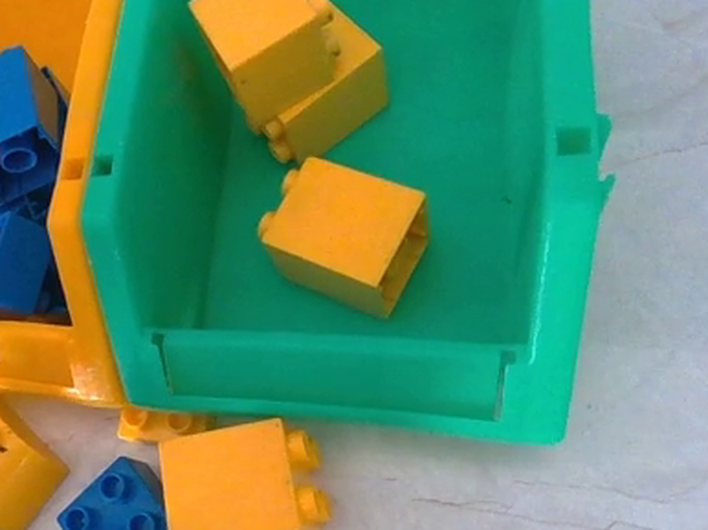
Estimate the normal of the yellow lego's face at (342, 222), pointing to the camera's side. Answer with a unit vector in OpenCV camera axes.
x=-0.12, y=-0.36, z=-0.92

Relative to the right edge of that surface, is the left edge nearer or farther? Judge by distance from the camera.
farther

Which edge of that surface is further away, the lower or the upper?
upper

